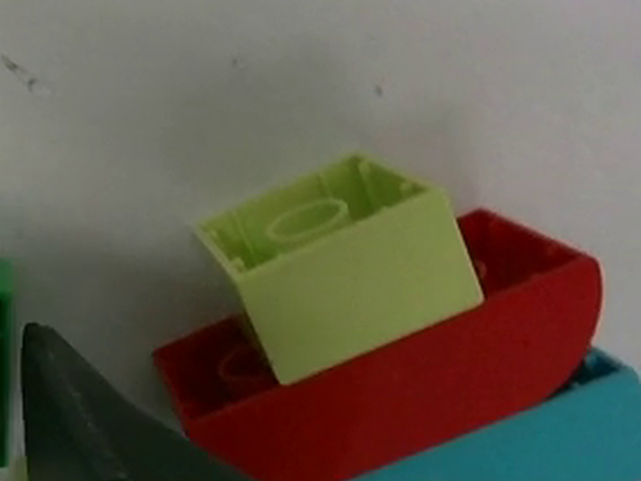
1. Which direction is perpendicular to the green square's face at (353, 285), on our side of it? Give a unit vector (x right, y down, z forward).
[0.33, 0.25, -0.91]
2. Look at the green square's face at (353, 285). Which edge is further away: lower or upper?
The lower edge.
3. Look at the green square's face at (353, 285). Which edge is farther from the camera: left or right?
The right edge.
